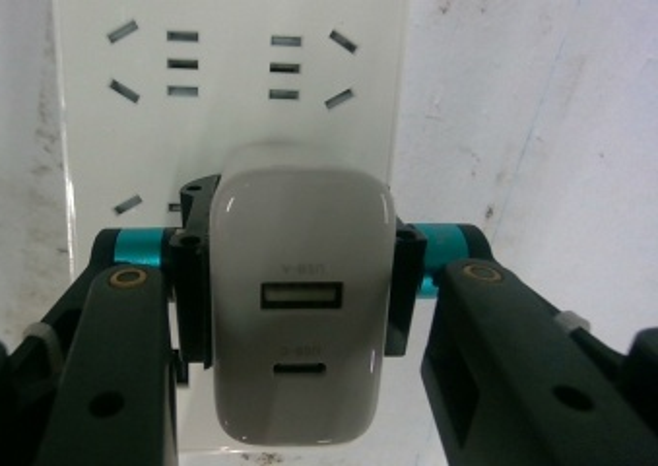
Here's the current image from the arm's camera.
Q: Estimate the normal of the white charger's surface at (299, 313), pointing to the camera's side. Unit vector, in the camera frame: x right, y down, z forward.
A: [0.19, 0.25, -0.95]
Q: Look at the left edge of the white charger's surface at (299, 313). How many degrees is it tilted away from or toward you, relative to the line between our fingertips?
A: 0°
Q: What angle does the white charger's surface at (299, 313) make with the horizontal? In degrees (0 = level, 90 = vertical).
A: 4°
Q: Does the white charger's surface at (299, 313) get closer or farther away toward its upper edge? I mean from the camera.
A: closer
